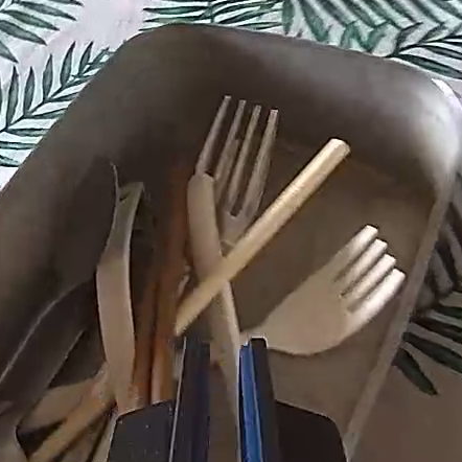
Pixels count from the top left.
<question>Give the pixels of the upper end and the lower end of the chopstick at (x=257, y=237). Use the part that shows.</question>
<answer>(x=344, y=141) and (x=168, y=331)</answer>
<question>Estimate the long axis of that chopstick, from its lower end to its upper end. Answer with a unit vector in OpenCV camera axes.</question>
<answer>(0.68, -0.72, 0.13)</answer>
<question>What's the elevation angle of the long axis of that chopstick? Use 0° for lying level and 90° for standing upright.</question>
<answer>13°</answer>
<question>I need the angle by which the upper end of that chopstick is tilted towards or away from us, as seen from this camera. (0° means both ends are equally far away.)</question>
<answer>away from us by 9°</answer>
